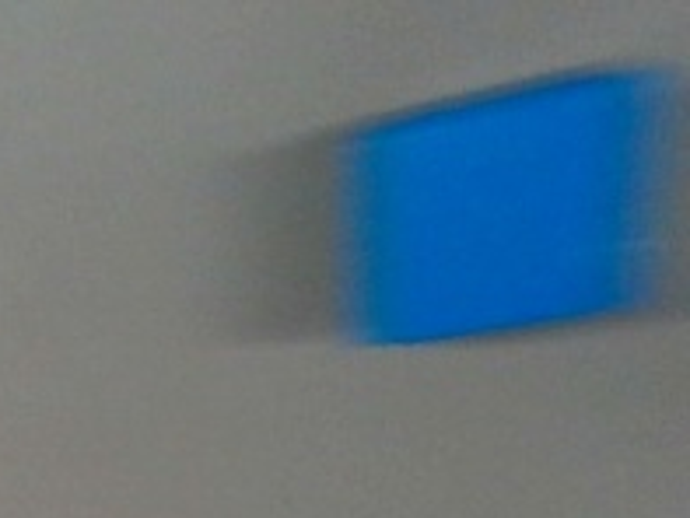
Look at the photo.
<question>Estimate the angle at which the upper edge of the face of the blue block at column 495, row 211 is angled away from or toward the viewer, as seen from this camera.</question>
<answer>Toward by 6°.</answer>
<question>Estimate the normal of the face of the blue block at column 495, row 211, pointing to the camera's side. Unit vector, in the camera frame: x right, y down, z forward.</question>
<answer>(-0.05, 0.12, -0.99)</answer>
